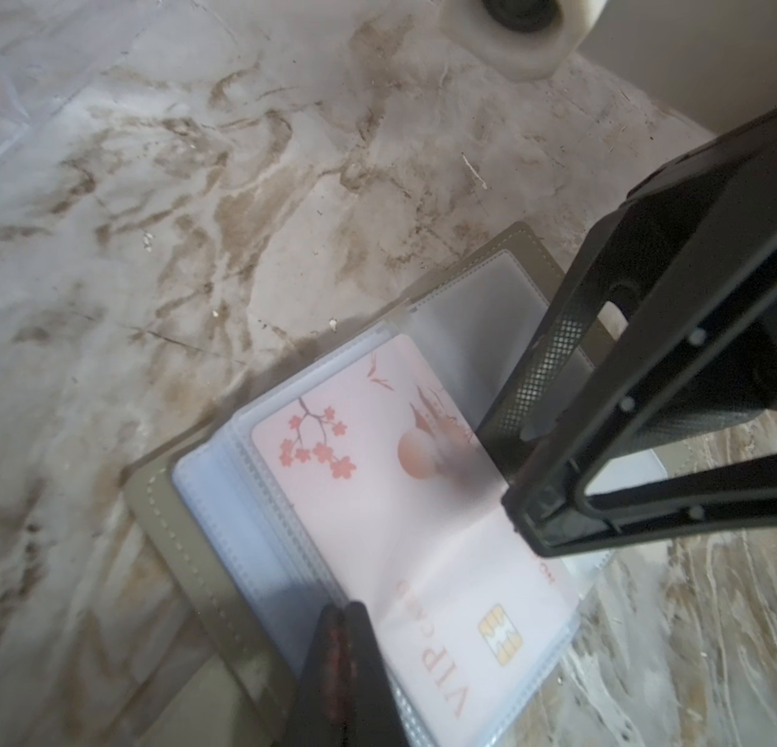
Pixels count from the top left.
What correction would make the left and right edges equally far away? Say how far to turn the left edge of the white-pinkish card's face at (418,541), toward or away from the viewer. Turn it away from the viewer by 28°.
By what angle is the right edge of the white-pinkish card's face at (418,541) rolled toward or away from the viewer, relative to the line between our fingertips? Away by 18°.
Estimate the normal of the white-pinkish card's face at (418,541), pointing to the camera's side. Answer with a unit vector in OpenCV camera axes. (0.41, -0.34, -0.85)
